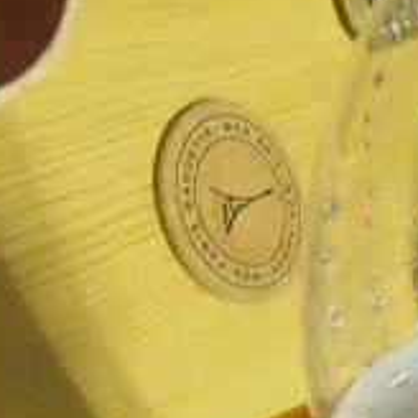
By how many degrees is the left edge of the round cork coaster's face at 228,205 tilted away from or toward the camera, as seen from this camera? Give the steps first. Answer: Normal (right, down, forward): (0.69, -0.25, -0.68)
Result: 47° toward the camera
